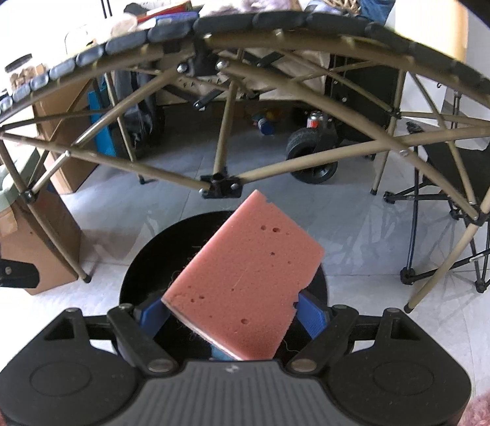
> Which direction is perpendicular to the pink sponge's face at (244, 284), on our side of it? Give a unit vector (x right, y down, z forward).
(0.40, -0.49, -0.78)
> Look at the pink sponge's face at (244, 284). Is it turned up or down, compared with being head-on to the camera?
Up
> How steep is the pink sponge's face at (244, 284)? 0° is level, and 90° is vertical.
29 degrees
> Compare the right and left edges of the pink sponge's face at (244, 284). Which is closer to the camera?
Left
